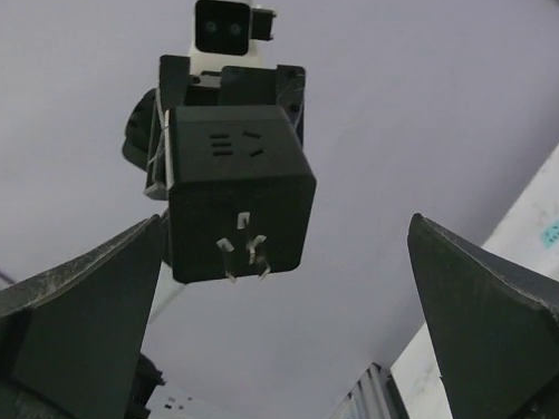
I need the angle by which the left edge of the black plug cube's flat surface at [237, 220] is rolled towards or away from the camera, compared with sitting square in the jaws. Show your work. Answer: Normal (right, down, forward): [0.19, 0.53, -0.83]
Line between the fingertips: [1.00, -0.01, -0.03]
Result: 12° towards
